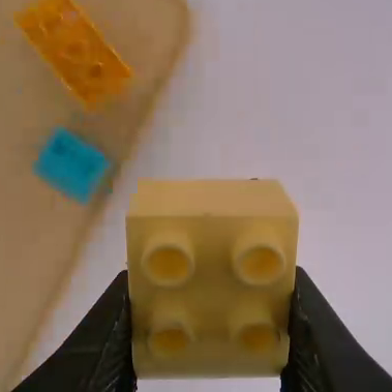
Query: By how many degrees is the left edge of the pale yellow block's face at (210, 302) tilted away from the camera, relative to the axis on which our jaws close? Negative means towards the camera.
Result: 2
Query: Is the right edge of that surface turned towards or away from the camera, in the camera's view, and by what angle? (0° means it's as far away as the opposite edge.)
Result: 0°
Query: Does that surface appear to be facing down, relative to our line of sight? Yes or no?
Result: Yes
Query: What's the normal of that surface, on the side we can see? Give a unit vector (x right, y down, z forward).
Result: (-0.04, 0.24, -0.97)
